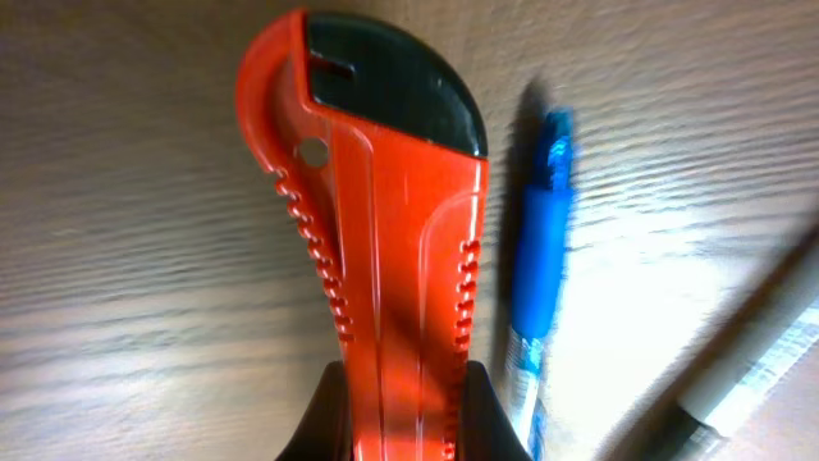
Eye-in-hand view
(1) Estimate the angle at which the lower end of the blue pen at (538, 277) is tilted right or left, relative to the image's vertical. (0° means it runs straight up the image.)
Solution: 8 degrees left
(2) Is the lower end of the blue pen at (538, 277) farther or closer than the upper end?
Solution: farther
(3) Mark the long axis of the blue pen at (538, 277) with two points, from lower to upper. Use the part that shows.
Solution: (512, 453) and (561, 109)
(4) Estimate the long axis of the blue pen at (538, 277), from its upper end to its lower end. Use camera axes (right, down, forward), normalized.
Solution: x=0.02, y=0.89, z=0.46
